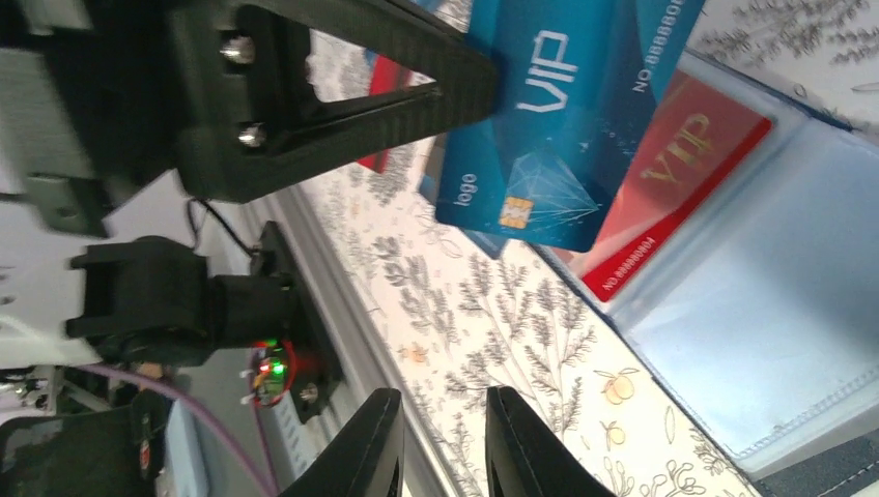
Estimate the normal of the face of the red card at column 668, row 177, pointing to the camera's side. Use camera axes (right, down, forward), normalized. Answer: (-0.73, -0.08, -0.68)
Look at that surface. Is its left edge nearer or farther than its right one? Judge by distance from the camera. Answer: Farther.
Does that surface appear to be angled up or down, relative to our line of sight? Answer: Up.
